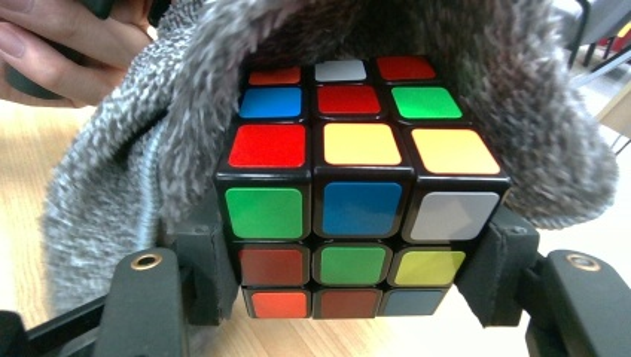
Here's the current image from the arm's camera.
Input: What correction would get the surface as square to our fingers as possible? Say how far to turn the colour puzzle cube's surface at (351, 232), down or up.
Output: Turn it up by 21 degrees.
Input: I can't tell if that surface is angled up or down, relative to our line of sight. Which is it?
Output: Down.
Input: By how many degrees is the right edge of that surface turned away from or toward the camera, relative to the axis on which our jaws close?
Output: Away by 1 degree.
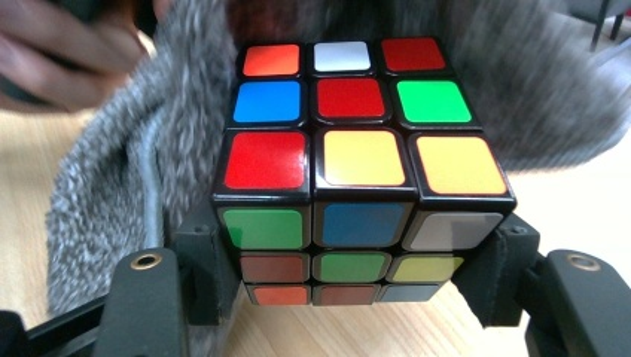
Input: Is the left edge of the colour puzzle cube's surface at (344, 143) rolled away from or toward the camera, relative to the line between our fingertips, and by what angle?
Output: Away by 1 degree.
